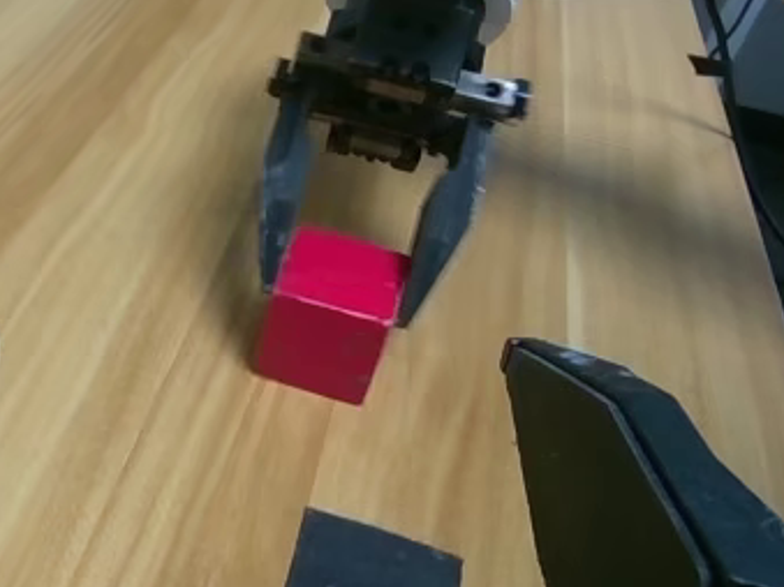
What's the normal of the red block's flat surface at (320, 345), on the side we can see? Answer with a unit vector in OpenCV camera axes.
x=-0.16, y=0.55, z=-0.82
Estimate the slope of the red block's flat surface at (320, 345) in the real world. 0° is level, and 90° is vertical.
88 degrees.
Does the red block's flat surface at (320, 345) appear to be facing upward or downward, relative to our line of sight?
Down.
